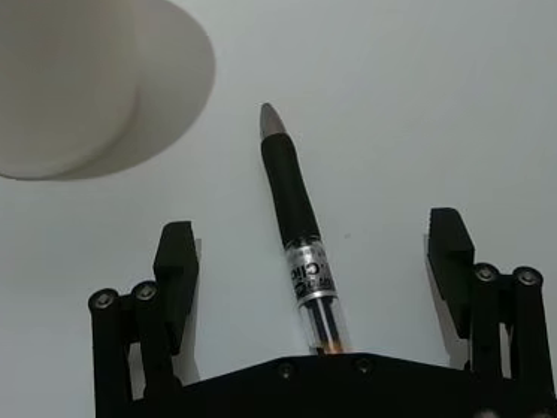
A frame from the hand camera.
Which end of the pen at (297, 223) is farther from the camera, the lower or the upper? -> The upper end
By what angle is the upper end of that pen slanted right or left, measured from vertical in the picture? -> Left by 15°
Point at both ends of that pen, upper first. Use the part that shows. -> (264, 104) and (332, 355)
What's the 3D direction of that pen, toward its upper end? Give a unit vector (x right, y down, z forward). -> x=-0.24, y=-0.89, z=0.38
